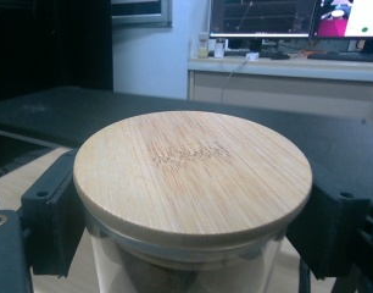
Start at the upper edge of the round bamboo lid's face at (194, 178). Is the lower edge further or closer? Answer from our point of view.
Closer

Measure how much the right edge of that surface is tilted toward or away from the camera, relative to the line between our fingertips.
0 degrees

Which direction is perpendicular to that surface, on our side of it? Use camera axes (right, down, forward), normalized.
(0.07, -0.86, -0.50)

